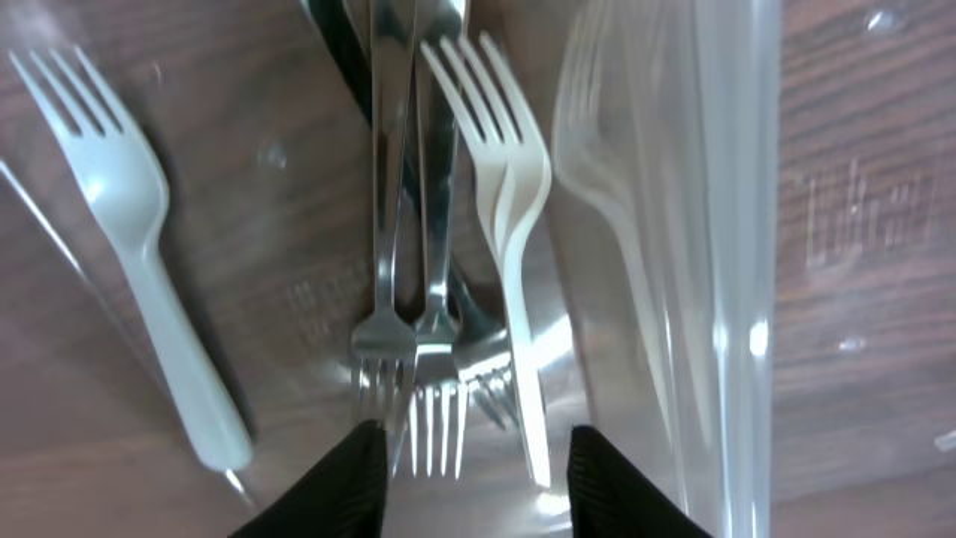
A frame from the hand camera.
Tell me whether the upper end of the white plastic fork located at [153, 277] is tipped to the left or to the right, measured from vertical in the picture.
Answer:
left
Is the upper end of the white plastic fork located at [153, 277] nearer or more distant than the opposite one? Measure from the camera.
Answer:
nearer
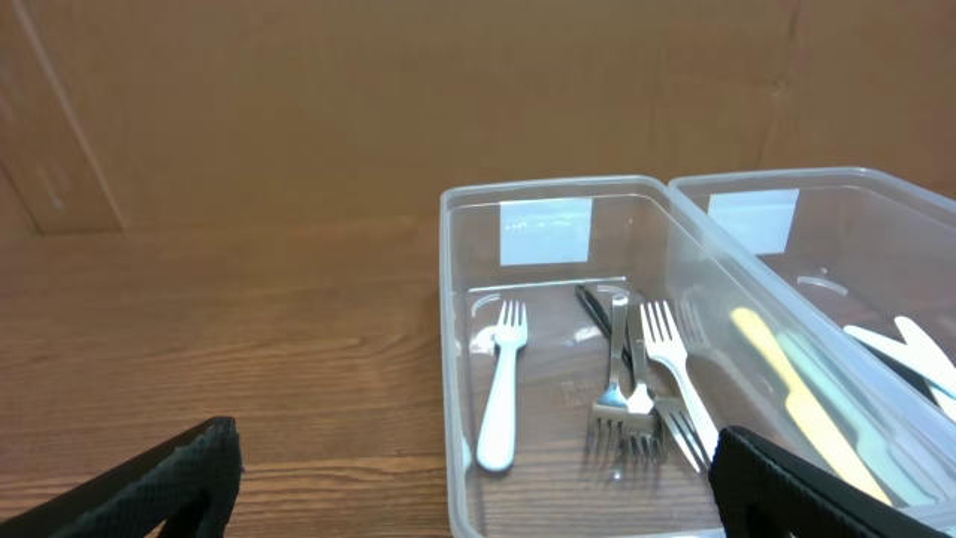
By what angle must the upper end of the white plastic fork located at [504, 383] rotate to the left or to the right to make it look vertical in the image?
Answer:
turn it 8° left
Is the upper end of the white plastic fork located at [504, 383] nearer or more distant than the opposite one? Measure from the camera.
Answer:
more distant
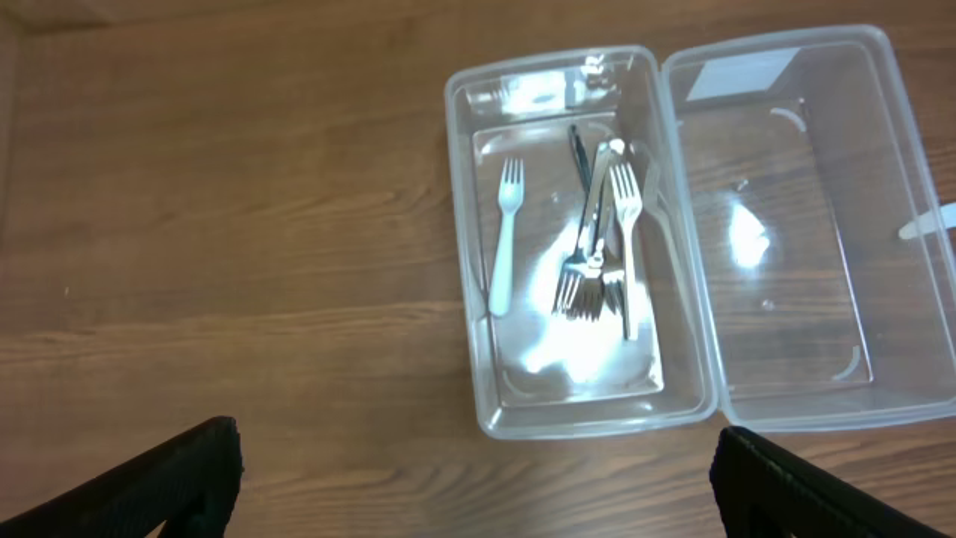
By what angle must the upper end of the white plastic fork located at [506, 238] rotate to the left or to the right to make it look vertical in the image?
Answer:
turn it 6° left
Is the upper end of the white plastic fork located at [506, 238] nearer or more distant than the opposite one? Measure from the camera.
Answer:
more distant
